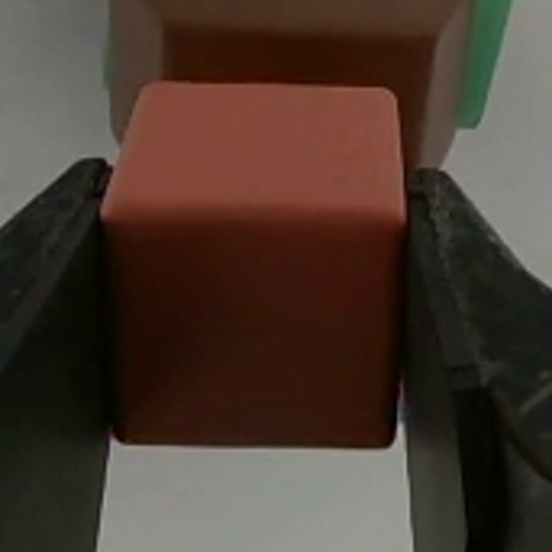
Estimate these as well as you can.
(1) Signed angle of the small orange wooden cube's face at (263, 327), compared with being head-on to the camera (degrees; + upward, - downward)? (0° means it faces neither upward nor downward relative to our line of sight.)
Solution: -31
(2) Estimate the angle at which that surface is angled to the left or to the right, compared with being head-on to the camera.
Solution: Left by 2°
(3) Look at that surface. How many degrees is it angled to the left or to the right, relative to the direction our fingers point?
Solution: Right by 1°
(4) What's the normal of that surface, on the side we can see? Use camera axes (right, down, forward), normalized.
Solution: (-0.01, 0.49, -0.87)
